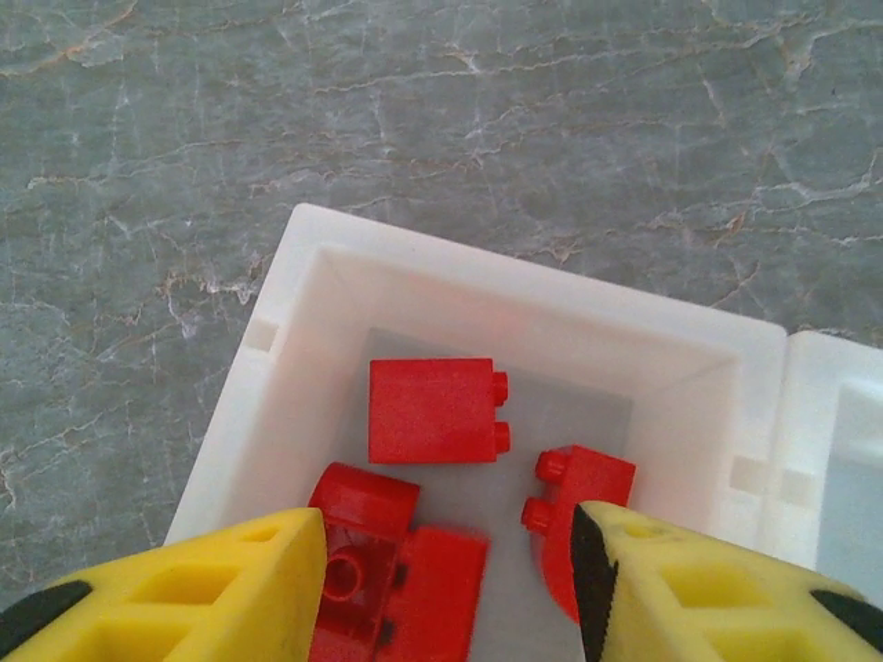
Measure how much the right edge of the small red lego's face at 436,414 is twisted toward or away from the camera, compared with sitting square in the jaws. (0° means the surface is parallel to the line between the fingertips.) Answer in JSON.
{"direction": "toward", "degrees": 4}
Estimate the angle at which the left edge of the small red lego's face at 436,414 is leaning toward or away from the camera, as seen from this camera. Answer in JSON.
{"direction": "away", "degrees": 5}
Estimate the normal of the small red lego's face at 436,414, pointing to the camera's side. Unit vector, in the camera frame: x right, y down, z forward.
(-0.08, -0.20, -0.98)
